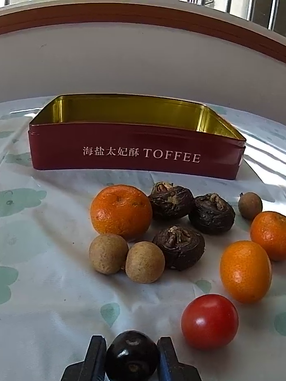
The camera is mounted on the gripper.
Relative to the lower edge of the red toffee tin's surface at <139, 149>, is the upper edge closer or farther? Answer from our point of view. closer
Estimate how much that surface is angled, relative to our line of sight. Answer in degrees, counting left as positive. -5
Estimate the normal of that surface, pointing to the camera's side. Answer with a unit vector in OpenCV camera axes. [0.09, 0.49, -0.87]
